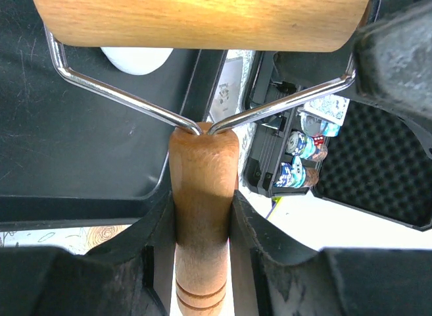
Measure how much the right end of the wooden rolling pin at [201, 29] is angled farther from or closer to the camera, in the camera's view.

0 degrees.

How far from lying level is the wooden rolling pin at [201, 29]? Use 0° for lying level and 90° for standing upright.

50 degrees.

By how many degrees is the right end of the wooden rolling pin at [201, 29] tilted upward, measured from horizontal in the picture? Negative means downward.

-1

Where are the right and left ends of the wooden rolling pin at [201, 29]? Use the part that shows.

[361, 32] and [40, 29]

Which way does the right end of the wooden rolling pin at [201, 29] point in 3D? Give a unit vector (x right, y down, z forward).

[1.00, 0.01, 0.05]

